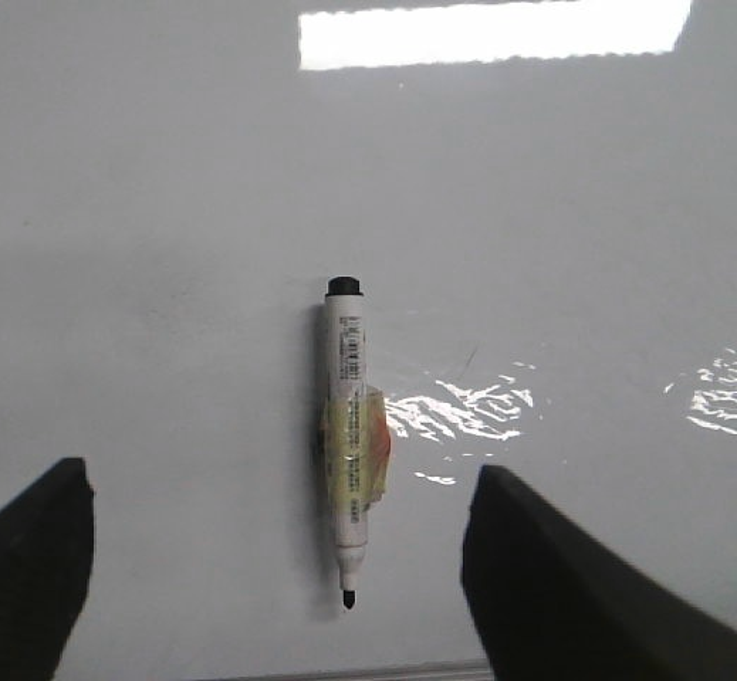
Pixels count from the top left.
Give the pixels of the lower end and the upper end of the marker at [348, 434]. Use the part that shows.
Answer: [352, 608] and [345, 277]
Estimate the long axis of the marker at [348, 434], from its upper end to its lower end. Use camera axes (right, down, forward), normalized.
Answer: x=0.02, y=1.00, z=0.08
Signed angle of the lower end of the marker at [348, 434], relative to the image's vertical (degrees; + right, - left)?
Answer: 1
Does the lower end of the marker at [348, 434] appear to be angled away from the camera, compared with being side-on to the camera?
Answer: Yes
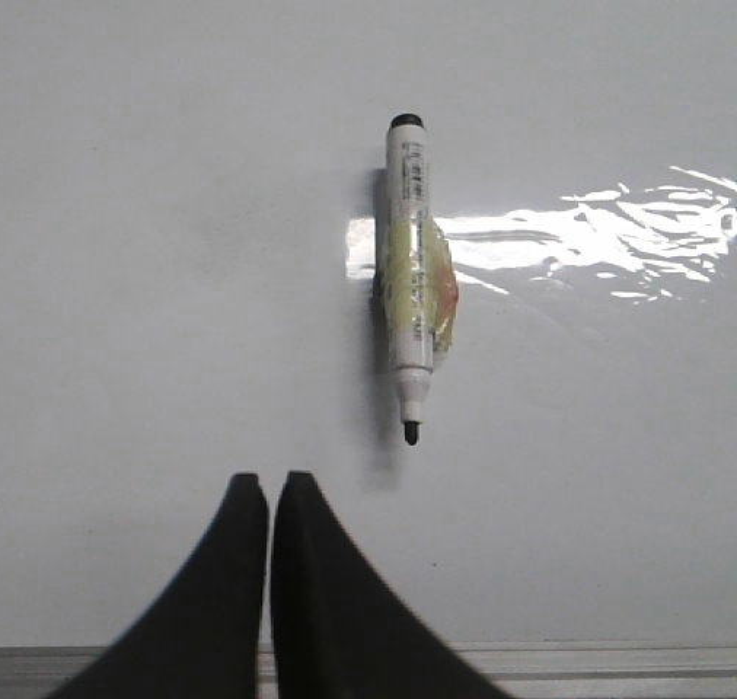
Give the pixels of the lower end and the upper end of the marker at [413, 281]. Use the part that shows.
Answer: [420, 444] and [407, 113]
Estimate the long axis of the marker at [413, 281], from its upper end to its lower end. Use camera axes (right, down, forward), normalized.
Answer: x=0.01, y=0.96, z=-0.29
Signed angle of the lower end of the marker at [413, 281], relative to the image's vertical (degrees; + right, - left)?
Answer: 2
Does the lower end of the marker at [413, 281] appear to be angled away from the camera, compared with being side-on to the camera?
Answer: No
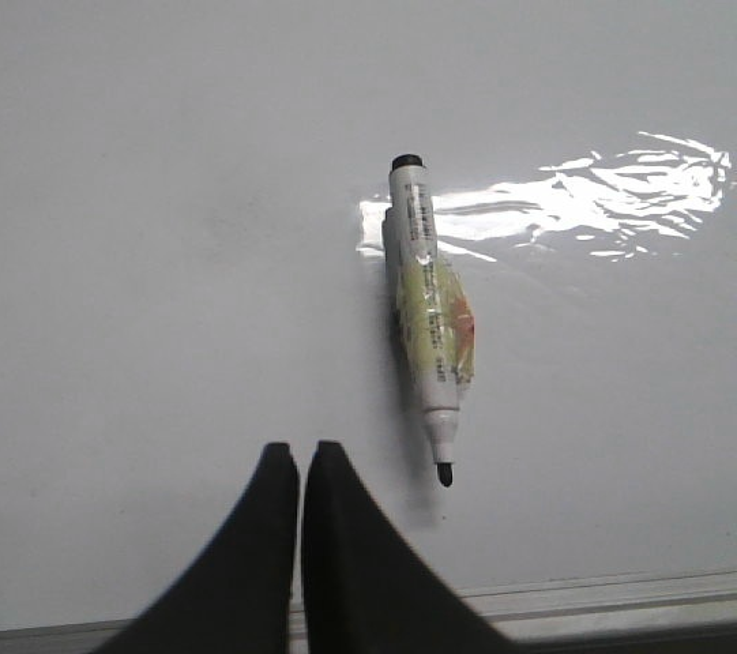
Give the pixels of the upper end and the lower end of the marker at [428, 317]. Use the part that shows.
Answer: [401, 155] and [456, 485]
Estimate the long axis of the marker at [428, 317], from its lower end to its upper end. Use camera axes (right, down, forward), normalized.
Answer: x=-0.13, y=-0.96, z=0.25
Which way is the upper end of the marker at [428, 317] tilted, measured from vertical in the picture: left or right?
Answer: Left
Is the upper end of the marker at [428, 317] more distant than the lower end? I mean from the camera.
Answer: Yes
